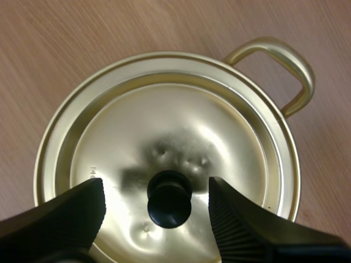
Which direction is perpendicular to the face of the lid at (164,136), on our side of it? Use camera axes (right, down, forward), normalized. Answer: x=0.02, y=0.00, z=-1.00
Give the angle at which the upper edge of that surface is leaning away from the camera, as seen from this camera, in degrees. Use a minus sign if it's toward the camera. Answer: -1
